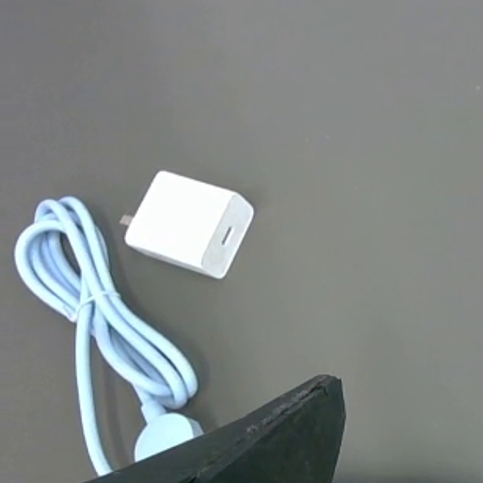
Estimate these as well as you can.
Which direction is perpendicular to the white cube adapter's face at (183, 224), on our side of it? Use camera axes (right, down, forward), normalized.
[-0.42, -0.34, -0.84]
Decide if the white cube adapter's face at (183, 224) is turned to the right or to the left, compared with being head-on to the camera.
To the left
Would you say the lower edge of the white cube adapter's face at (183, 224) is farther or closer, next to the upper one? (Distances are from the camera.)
Closer
